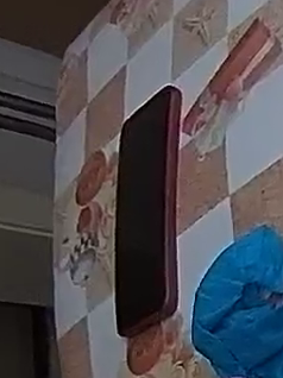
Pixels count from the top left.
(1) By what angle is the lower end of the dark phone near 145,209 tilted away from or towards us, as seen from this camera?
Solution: Towards by 22°.
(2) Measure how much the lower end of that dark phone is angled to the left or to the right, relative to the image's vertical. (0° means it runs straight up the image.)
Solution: Left by 2°.
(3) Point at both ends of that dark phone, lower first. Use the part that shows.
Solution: 147,334 and 154,85
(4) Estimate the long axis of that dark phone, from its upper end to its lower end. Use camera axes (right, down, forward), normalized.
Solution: x=-0.01, y=0.92, z=-0.39
